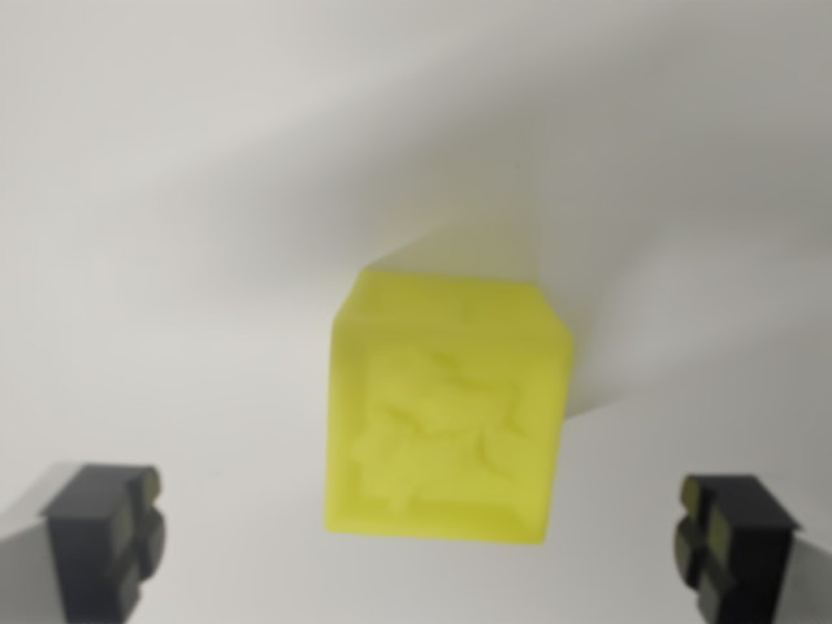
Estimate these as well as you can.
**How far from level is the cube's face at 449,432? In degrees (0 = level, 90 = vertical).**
4 degrees.

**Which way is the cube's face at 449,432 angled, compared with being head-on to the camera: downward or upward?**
Downward.

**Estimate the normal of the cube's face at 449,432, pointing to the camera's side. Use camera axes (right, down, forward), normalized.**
x=0.05, y=0.30, z=-0.95

